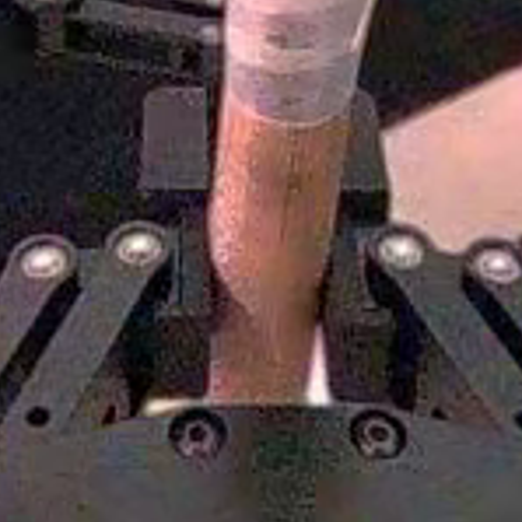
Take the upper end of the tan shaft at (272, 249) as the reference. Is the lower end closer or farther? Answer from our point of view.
Farther
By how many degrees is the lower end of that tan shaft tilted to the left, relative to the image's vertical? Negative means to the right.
5
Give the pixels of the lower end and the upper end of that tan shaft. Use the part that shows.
(259, 406) and (284, 102)
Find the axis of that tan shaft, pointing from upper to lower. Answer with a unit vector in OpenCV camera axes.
[-0.06, 0.65, 0.76]
